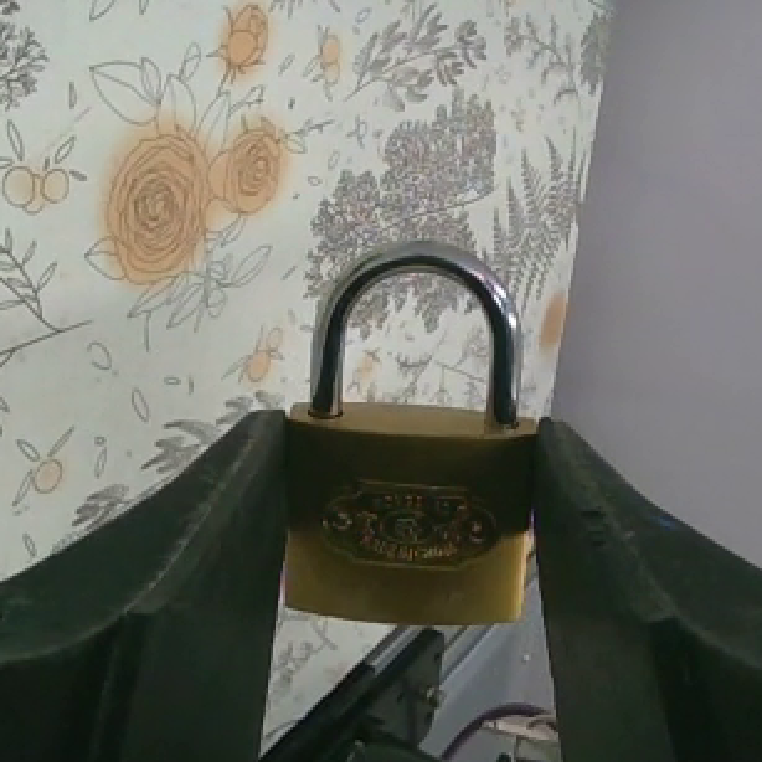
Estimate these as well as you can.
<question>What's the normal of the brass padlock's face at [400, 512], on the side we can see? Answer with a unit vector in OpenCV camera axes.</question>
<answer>x=-0.08, y=0.30, z=-0.95</answer>
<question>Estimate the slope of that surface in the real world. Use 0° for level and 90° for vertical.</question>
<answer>65 degrees</answer>
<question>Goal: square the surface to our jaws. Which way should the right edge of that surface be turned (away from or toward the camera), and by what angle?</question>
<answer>turn it 2 degrees away from the camera</answer>
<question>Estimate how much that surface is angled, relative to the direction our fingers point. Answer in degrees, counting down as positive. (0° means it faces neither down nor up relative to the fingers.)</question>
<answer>-36</answer>
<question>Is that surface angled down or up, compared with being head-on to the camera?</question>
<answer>down</answer>
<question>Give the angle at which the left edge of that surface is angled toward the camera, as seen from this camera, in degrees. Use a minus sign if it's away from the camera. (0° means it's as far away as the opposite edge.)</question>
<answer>-4</answer>
